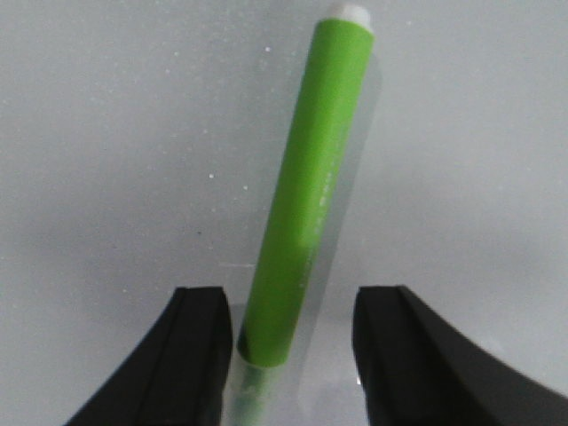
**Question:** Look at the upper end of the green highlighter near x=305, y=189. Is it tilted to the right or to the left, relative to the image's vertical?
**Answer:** Right.

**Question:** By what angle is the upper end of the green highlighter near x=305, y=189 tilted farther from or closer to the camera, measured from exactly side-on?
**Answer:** 5 degrees closer.

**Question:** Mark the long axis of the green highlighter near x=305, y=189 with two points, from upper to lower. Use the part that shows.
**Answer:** x=350, y=4 and x=261, y=367

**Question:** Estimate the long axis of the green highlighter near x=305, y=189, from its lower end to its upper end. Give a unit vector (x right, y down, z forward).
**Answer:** [0.23, -0.96, -0.13]

